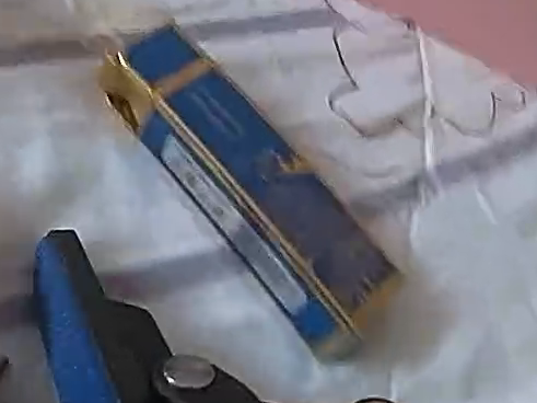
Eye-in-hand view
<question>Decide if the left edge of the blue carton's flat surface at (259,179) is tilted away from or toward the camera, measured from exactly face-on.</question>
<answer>toward</answer>
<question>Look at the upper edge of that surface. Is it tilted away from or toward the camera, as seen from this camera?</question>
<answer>away</answer>
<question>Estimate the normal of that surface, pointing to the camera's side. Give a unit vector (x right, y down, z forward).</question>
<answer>[0.40, -0.49, -0.78]</answer>
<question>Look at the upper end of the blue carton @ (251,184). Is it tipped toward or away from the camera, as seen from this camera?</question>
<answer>away</answer>
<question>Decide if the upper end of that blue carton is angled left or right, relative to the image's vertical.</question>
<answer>left</answer>
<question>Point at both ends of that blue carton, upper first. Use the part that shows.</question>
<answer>(123,39) and (369,334)</answer>
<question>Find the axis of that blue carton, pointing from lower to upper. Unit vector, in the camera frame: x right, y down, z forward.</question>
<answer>[-0.65, -0.75, 0.11]</answer>
